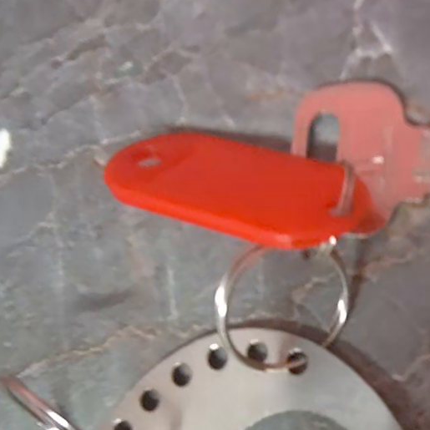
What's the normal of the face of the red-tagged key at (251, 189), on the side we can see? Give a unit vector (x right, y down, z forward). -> [-0.20, -0.81, -0.55]
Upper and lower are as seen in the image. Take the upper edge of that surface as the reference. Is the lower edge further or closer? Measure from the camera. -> Closer.
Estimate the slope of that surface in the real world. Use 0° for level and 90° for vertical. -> 42 degrees.
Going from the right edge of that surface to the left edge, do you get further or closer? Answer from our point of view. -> Further.
